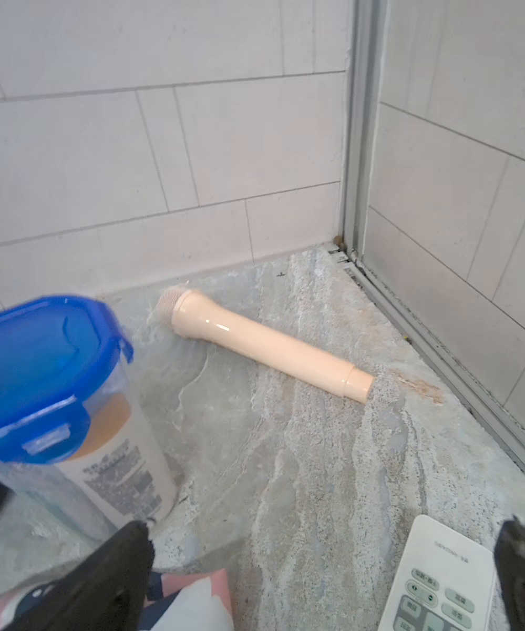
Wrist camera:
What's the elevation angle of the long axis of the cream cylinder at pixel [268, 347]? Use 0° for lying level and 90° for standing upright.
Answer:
4°
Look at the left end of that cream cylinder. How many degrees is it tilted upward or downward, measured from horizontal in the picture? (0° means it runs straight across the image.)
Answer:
23° up
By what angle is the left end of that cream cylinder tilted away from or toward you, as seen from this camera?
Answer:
24° away
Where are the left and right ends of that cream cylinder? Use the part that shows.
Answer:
[159, 300] and [370, 391]
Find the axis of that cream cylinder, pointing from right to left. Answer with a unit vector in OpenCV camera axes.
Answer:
x=-0.85, y=-0.32, z=0.41
